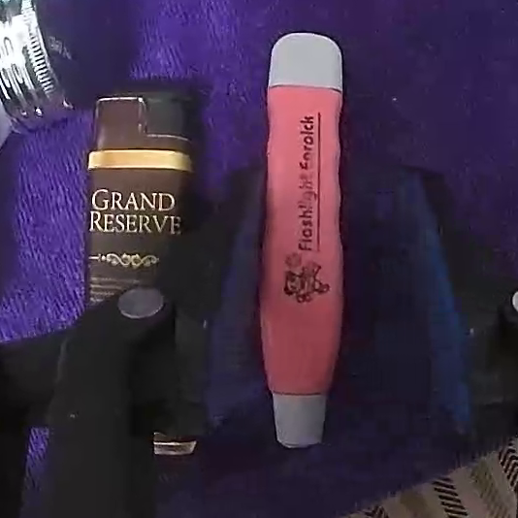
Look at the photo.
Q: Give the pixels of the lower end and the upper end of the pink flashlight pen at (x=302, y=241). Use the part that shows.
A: (x=297, y=447) and (x=310, y=33)
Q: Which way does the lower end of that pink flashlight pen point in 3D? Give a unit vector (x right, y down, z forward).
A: [-0.05, 1.00, -0.08]
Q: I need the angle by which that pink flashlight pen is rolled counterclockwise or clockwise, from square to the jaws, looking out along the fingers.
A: Clockwise by 1°
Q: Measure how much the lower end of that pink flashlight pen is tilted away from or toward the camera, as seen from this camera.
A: Toward by 7°
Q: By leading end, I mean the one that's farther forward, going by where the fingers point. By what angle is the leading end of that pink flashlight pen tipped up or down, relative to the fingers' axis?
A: Up by 49°
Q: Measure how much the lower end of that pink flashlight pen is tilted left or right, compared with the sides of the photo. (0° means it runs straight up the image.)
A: Left by 2°
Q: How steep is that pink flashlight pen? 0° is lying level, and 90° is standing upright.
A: 2°
